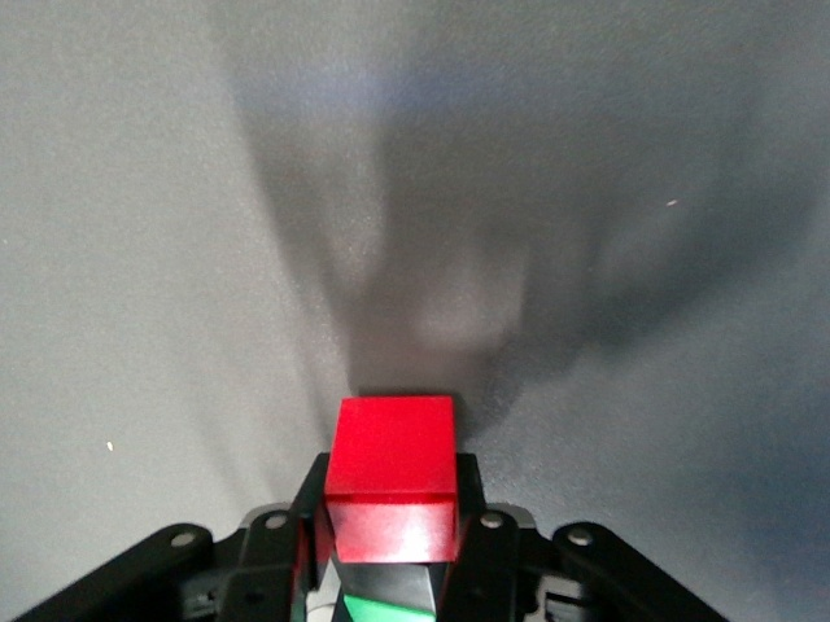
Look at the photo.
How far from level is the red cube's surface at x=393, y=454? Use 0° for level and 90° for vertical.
89°.
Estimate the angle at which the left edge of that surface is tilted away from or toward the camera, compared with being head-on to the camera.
3° away from the camera.
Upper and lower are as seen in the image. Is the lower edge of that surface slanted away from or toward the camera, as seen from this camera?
Toward the camera.
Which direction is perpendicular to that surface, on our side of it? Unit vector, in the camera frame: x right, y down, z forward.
[-0.01, -0.82, -0.57]
